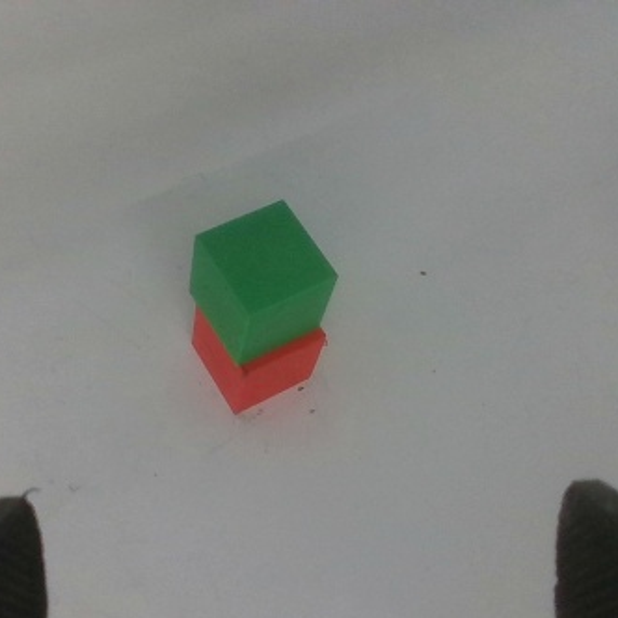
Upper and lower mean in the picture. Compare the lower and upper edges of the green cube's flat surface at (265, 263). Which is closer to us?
lower

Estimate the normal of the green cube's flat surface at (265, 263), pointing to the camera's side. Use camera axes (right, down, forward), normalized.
[0.12, -0.49, -0.86]

